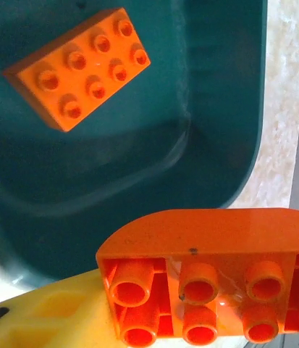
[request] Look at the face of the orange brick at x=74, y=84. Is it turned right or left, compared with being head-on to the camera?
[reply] Right
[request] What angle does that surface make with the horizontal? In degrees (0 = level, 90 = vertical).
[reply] 3°
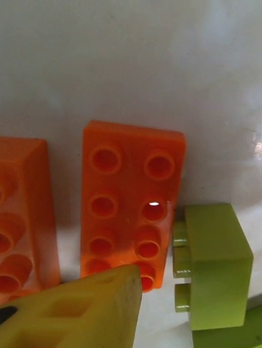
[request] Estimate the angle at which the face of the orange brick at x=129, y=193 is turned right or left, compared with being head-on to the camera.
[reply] Left by 7°
